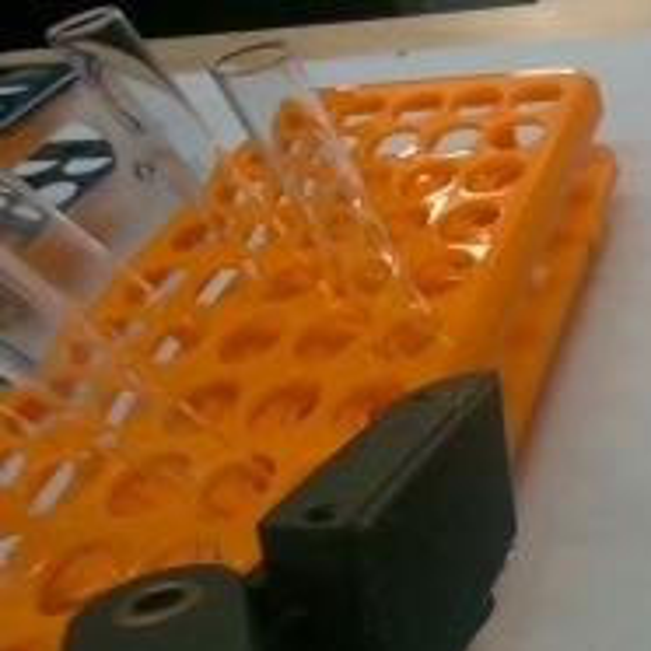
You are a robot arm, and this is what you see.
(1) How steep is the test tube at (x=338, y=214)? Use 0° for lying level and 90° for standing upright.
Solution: 86 degrees.
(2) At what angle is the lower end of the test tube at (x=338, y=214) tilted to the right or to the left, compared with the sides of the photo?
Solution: 30 degrees right.
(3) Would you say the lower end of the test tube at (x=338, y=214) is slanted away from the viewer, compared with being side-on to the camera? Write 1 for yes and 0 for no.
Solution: 1
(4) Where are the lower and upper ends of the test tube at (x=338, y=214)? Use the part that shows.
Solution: (x=417, y=354) and (x=244, y=48)
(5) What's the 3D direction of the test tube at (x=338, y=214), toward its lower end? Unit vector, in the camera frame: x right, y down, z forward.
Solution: x=0.42, y=0.72, z=0.55
